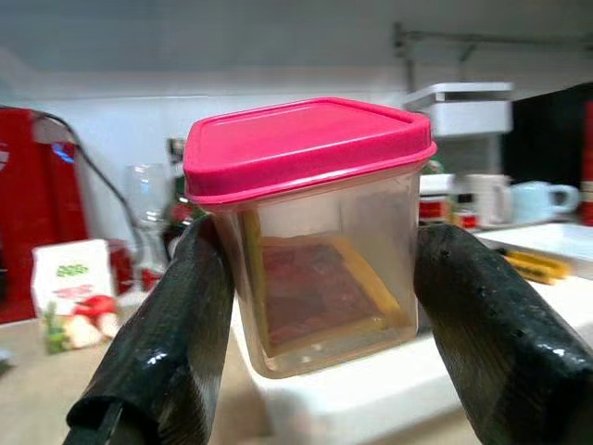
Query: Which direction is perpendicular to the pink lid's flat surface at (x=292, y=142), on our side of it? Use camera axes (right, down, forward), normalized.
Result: [-0.13, -0.90, -0.41]
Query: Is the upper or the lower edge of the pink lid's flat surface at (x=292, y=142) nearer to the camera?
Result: lower
